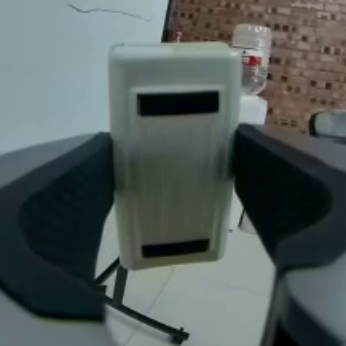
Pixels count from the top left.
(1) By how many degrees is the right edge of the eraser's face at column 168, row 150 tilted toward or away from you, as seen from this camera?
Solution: Away by 1 deg.
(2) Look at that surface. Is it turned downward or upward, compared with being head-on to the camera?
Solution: Down.
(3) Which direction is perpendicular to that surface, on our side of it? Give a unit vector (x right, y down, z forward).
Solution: (0.04, 0.52, -0.85)
